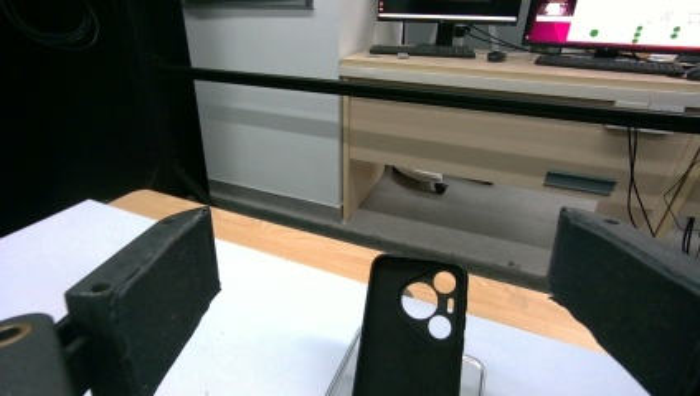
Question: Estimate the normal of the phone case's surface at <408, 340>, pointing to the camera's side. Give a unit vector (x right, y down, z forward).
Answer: (-0.21, -0.34, -0.92)

